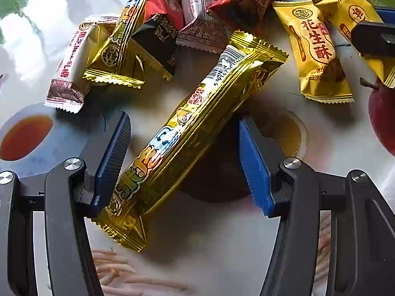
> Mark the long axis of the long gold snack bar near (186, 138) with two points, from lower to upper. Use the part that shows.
(103, 230) and (261, 37)
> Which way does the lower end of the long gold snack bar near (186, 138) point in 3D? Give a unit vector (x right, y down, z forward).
x=-0.62, y=0.79, z=0.01
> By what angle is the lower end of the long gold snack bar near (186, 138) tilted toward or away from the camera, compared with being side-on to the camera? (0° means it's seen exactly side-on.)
0°.
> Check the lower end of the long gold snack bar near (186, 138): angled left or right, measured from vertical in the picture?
Left.
